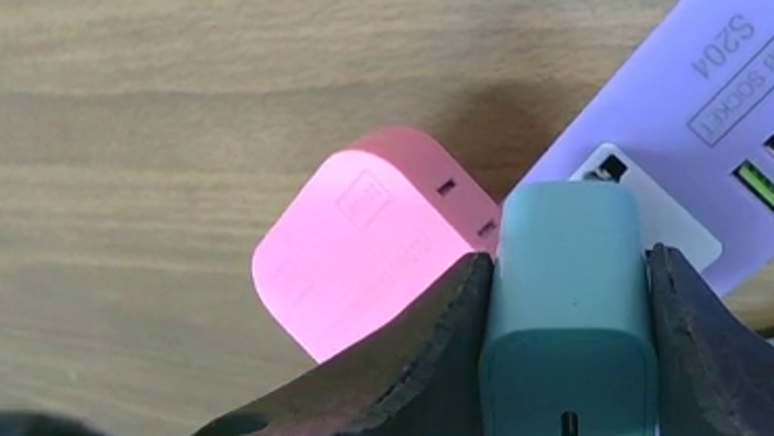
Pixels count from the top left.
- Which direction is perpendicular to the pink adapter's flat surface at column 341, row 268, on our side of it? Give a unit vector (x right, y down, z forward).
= [-0.53, 0.42, -0.74]
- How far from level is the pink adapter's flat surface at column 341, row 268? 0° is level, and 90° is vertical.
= 4 deg
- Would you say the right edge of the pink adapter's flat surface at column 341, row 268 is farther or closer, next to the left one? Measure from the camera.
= closer
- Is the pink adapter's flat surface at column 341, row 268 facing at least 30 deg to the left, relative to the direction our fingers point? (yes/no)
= no
